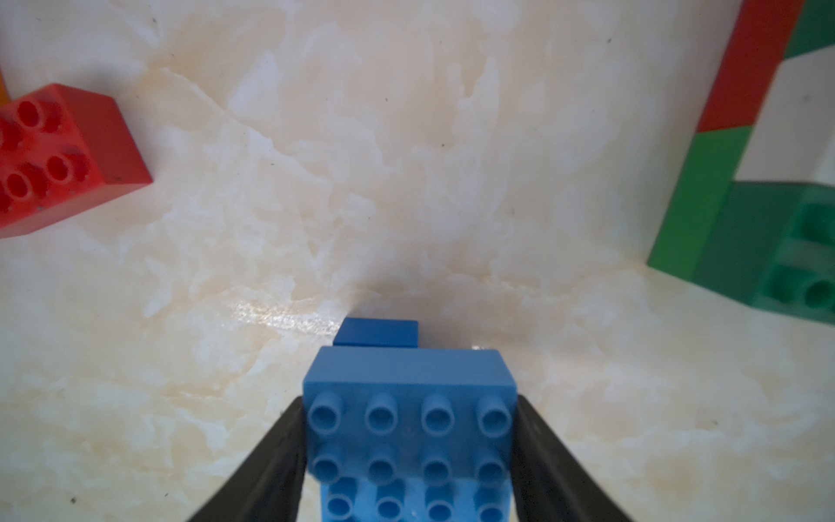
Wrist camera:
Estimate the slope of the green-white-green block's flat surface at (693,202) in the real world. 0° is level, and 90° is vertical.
89 degrees

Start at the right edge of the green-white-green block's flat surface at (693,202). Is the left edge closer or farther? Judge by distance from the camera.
Farther

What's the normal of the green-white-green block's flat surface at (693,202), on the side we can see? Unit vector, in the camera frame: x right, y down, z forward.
x=-0.98, y=-0.18, z=-0.03

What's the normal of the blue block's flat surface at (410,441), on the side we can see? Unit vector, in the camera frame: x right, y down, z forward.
x=0.04, y=0.15, z=-0.99

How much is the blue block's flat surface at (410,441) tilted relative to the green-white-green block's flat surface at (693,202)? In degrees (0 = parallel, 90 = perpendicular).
88 degrees

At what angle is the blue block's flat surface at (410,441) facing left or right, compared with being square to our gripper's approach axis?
Right by 1 degree

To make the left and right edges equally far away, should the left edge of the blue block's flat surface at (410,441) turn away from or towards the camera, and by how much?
Turn it away from the camera by 1 degree

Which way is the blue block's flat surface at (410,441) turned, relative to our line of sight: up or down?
Down

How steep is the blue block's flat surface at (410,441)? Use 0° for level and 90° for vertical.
6 degrees

